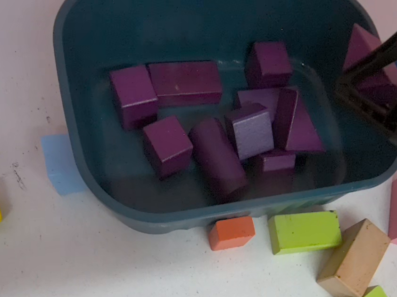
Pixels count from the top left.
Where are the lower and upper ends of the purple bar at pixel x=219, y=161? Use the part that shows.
x=235, y=199 and x=201, y=120
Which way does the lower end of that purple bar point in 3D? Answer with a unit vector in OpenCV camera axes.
(0.40, 0.84, -0.37)
